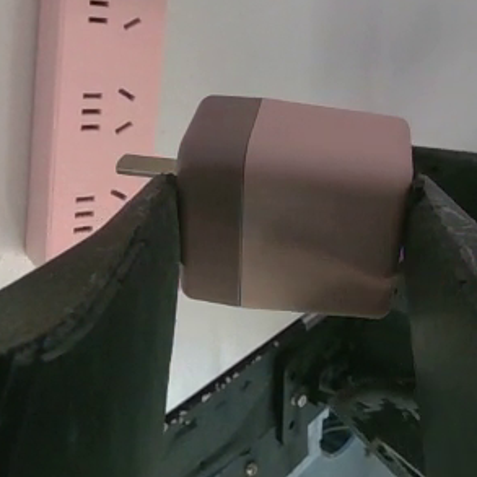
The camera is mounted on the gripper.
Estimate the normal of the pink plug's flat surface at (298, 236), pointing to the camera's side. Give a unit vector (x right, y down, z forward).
(-0.11, 0.49, -0.87)
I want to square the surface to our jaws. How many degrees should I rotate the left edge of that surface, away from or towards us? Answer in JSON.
{"turn": "towards", "degrees": 2}
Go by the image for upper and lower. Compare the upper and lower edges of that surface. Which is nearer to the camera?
Upper
